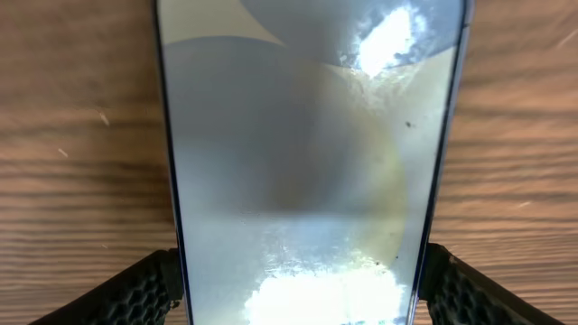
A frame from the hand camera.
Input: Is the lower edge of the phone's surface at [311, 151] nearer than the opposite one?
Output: no
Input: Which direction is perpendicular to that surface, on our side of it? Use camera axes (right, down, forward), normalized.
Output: x=0.00, y=0.38, z=-0.93
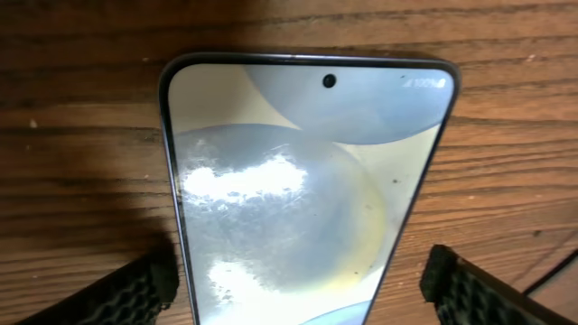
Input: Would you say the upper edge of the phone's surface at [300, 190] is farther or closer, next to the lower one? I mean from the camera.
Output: closer
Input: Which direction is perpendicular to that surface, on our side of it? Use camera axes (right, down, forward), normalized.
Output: x=0.23, y=0.53, z=-0.82
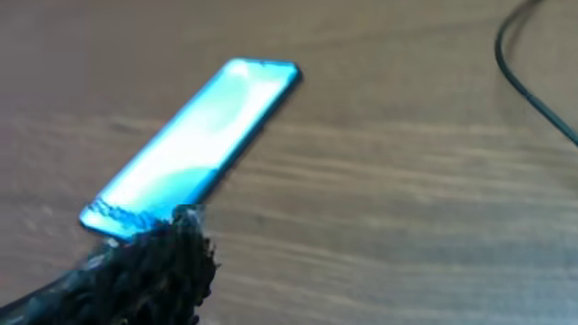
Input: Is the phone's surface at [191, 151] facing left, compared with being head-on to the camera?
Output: yes
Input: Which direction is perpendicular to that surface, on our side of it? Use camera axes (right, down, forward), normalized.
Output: x=-0.44, y=-0.61, z=-0.66
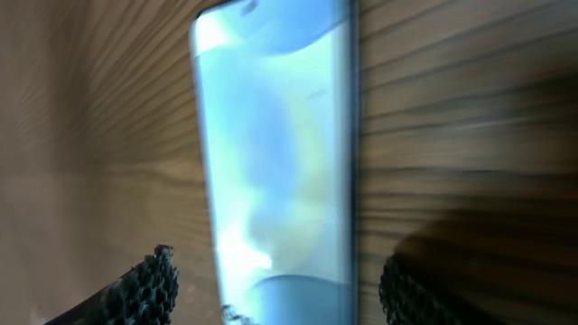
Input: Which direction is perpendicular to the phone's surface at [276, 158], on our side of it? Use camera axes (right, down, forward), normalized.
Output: x=-0.60, y=0.20, z=-0.78
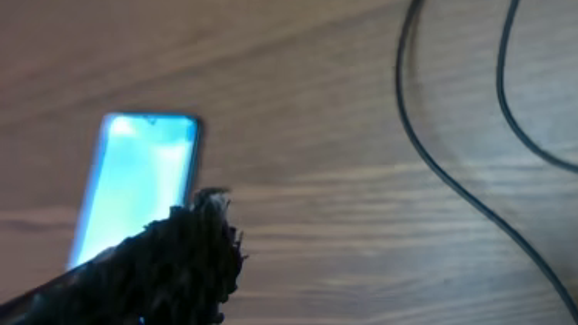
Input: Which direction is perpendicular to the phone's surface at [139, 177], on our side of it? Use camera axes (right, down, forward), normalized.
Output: x=-0.51, y=-0.07, z=-0.86
